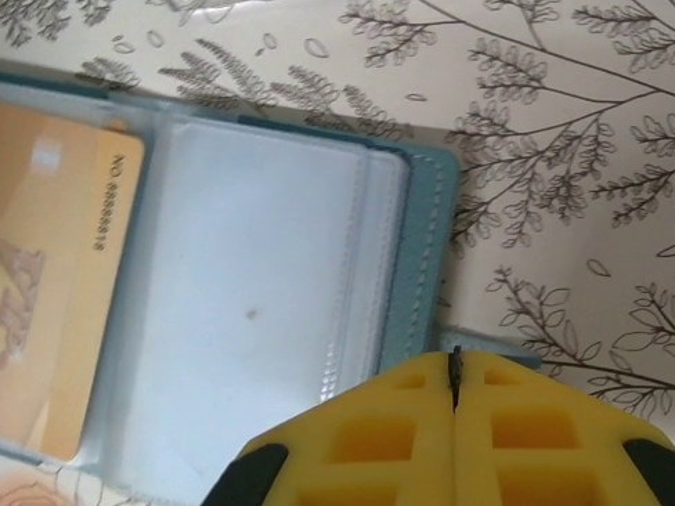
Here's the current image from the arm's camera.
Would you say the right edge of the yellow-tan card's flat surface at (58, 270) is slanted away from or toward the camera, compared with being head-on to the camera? toward
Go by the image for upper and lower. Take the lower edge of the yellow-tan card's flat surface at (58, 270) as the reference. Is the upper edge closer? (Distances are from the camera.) yes
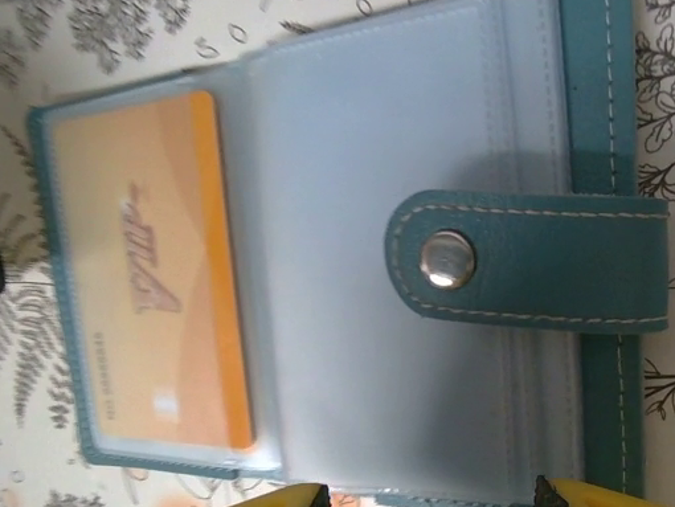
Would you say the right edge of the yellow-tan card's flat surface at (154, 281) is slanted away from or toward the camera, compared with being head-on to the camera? toward
